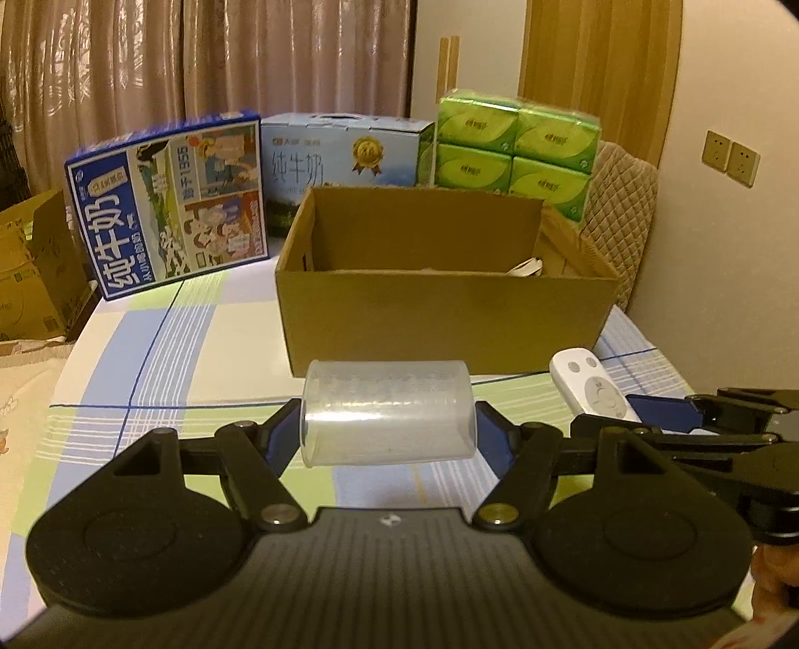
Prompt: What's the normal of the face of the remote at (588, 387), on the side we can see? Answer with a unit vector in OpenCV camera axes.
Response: (0.05, -0.72, -0.69)

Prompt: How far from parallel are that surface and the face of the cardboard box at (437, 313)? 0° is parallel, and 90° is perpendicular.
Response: 87 degrees

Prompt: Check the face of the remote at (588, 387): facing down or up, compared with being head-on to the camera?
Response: Up

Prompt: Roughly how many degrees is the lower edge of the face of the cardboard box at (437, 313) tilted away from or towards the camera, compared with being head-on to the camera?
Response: Away from the camera by 40 degrees

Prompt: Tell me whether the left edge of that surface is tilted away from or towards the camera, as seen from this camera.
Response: Towards the camera

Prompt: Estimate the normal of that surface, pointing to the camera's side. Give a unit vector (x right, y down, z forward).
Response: (0.08, 0.66, -0.75)

